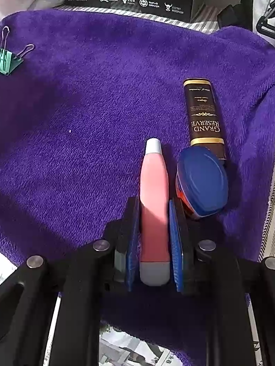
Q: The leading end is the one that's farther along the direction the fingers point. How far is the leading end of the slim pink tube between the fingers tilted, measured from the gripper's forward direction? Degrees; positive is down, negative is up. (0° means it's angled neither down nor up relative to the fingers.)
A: -48
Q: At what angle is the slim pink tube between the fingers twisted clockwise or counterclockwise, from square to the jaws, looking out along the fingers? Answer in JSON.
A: {"direction": "counterclockwise", "degrees": 2}
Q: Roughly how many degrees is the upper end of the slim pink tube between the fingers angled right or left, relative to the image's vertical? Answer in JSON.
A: {"direction": "left", "degrees": 1}
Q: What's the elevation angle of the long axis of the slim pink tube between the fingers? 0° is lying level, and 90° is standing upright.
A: 1 degree.
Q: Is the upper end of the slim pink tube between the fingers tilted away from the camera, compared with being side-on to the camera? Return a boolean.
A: True
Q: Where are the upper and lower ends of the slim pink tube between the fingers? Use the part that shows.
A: (x=152, y=138) and (x=156, y=286)
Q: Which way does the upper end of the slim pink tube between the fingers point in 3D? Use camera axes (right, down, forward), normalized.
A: x=0.01, y=-0.95, z=0.31
